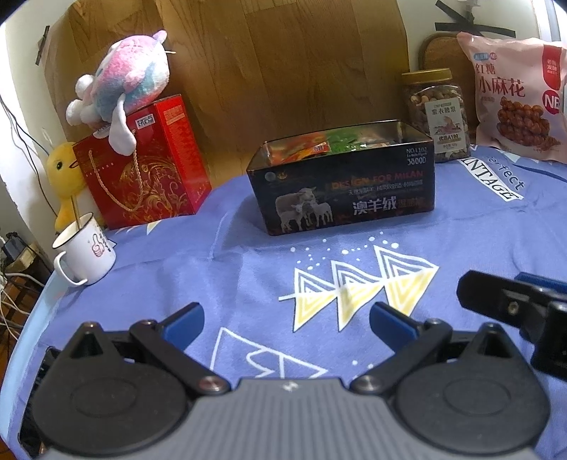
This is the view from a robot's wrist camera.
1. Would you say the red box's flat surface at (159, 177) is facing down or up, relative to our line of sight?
down
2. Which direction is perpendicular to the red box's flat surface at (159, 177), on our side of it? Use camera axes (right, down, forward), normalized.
[0.00, 0.53, -0.85]
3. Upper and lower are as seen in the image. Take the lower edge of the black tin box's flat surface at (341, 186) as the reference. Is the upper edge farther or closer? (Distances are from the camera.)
closer
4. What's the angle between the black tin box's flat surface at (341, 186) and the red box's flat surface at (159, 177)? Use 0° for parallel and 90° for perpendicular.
6 degrees
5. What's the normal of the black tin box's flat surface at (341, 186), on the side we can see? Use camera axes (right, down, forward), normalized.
[-0.10, 0.53, -0.84]
